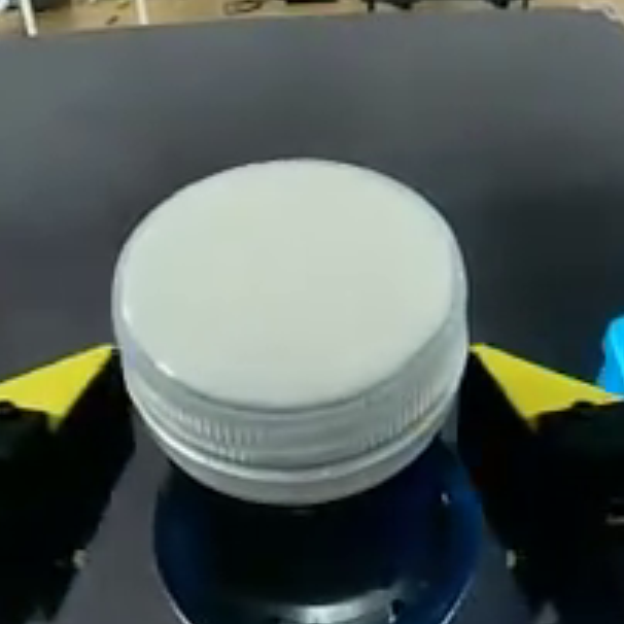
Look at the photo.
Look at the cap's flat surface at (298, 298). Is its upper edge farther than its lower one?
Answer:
yep
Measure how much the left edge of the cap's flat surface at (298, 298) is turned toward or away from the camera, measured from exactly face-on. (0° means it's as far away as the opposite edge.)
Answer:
away by 2°
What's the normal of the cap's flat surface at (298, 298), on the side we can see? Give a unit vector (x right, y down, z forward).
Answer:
(-0.01, -0.49, -0.87)
